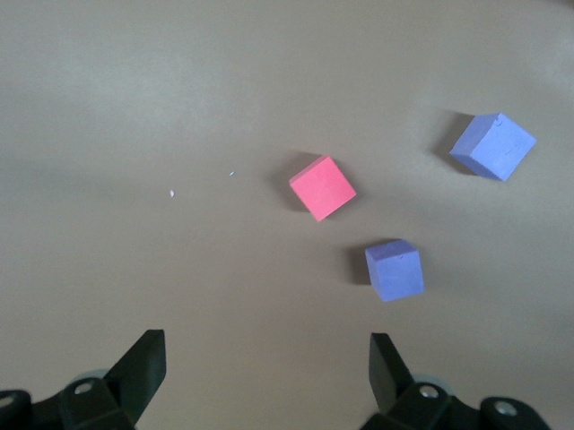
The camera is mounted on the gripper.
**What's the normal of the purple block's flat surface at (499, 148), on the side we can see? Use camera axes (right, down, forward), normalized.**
(0.00, 0.21, -0.98)

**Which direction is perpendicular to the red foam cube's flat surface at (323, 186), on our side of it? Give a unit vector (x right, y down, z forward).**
(0.03, 0.21, -0.98)

